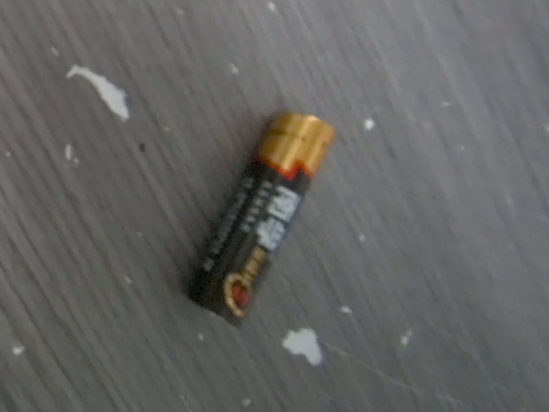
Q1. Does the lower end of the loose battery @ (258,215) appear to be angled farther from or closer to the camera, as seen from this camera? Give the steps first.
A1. Ends: lower (210,311); upper (308,114)
Axis, upper to lower (right, down, forward): (-0.40, 0.90, -0.19)
Result: Closer

